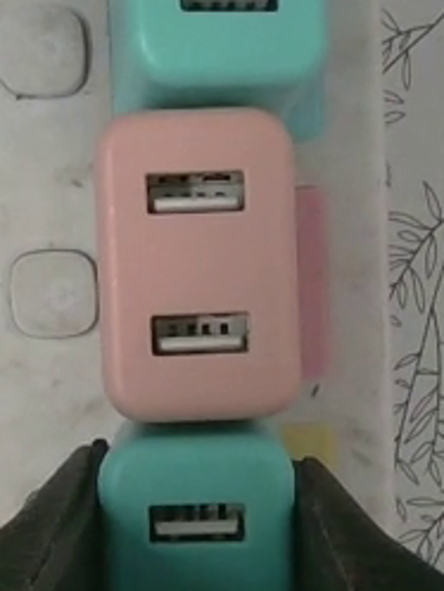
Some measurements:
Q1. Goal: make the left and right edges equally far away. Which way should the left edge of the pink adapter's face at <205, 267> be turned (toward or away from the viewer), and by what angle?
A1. turn it 2° away from the viewer

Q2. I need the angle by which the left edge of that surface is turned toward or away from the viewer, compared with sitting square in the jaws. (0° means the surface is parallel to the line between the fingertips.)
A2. 3° toward

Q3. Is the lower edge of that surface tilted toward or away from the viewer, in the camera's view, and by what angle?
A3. 4° toward

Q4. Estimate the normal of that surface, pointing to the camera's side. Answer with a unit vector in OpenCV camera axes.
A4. (0.06, -0.04, -1.00)

